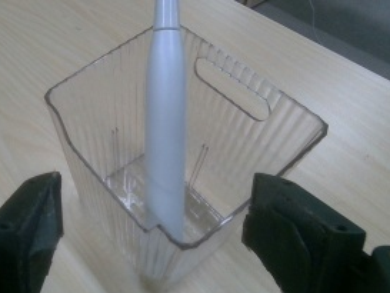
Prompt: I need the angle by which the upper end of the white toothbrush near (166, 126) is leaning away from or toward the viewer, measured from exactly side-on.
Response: Toward by 2 deg.

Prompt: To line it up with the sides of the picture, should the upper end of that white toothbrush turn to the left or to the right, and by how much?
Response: Turn it left by 1 deg.

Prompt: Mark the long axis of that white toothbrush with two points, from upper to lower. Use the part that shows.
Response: (168, 0) and (163, 240)

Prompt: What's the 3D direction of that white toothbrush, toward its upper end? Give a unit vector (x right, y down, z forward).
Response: (0.03, -0.99, -0.10)

